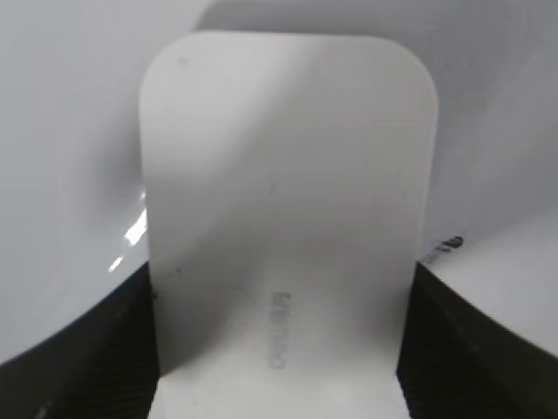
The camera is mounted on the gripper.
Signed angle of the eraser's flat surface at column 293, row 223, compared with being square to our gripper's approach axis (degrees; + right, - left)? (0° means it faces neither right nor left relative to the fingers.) -2
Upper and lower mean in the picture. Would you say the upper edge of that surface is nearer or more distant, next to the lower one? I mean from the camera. Nearer
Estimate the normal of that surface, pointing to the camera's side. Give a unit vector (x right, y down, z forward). (-0.01, 0.33, -0.94)
